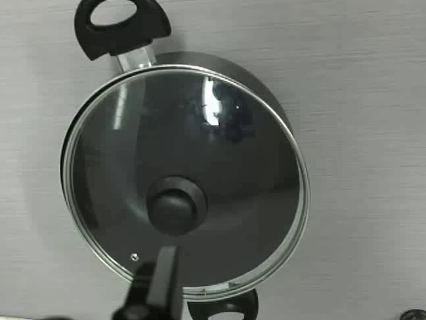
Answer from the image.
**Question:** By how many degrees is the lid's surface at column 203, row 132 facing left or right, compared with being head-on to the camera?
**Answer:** left by 10 deg

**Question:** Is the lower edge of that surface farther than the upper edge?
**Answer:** yes

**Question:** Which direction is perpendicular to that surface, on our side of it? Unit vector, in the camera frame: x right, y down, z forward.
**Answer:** (-0.15, 0.40, -0.90)

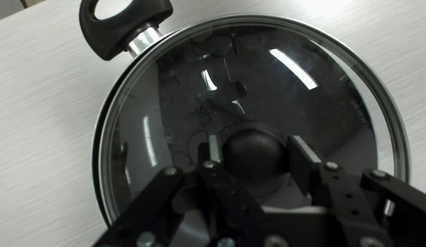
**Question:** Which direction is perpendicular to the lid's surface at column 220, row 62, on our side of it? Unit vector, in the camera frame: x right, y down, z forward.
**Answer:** (0.00, -0.04, -1.00)

